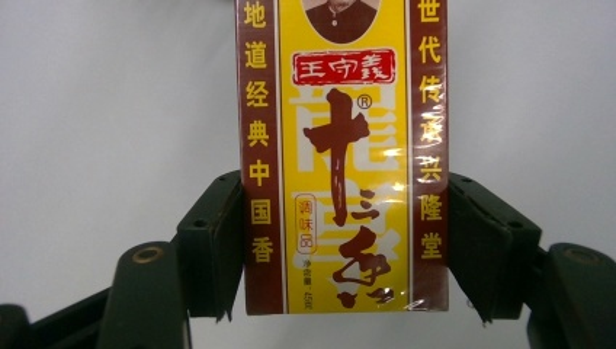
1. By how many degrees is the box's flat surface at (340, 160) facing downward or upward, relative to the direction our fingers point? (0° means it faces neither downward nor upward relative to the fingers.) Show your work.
Normal (right, down, forward): x=-0.02, y=0.07, z=-1.00
Fingers: x=0.00, y=-0.30, z=0.95
Result: 14 degrees up
